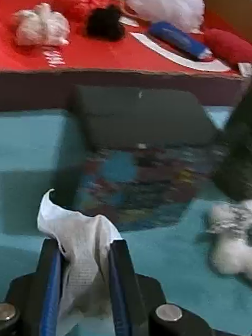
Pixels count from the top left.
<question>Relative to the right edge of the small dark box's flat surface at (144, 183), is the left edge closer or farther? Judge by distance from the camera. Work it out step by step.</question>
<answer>Normal (right, down, forward): [0.31, 0.74, -0.59]
Result: Closer.</answer>
